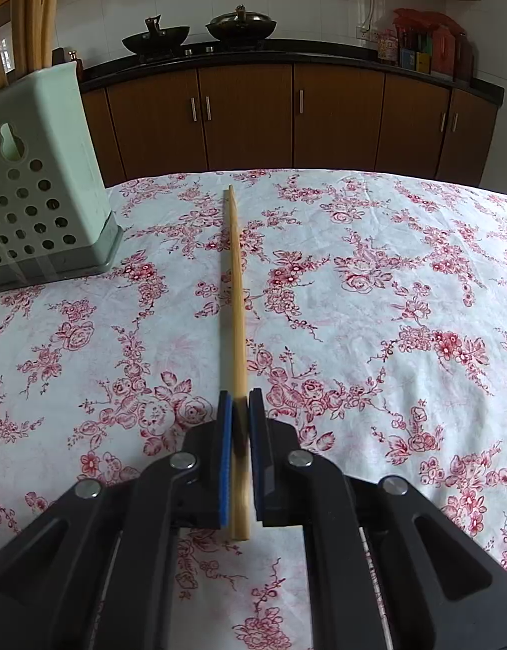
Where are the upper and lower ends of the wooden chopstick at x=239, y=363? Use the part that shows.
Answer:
x=234, y=185 and x=244, y=540
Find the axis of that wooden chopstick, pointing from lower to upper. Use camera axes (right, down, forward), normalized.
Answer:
(-0.05, -0.77, 0.64)
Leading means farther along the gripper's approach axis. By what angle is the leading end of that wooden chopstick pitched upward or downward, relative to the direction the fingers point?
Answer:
up by 36 degrees
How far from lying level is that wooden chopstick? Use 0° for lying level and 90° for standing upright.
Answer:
1 degree
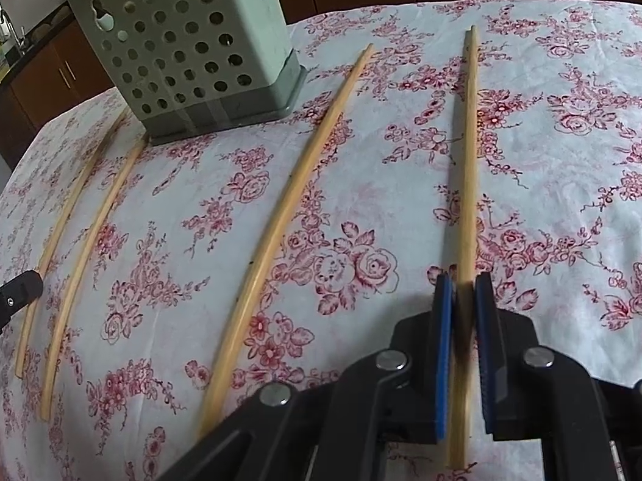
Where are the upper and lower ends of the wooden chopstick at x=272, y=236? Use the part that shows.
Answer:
x=374, y=45 and x=205, y=438
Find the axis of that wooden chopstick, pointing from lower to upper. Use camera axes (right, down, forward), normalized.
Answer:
(0.33, -0.84, 0.43)
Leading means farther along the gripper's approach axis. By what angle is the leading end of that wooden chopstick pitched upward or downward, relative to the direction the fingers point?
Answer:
up by 37 degrees
